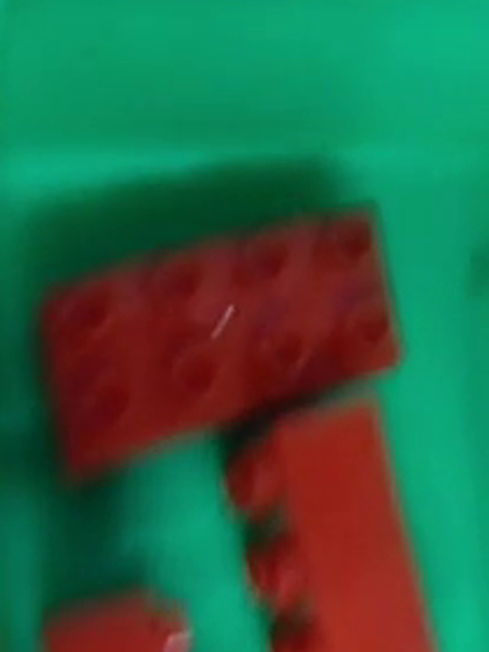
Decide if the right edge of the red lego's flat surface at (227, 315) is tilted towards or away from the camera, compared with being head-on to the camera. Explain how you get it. Normal (right, down, forward): x=0.22, y=-0.19, z=-0.96
Result: Away from the camera.
